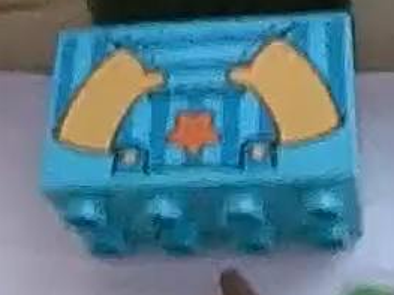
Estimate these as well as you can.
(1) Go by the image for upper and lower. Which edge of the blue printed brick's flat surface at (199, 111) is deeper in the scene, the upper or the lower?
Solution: upper
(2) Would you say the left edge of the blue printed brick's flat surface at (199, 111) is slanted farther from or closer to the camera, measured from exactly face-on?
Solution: farther
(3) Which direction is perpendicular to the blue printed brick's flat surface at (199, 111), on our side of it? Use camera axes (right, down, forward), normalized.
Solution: (-0.19, -0.45, -0.87)
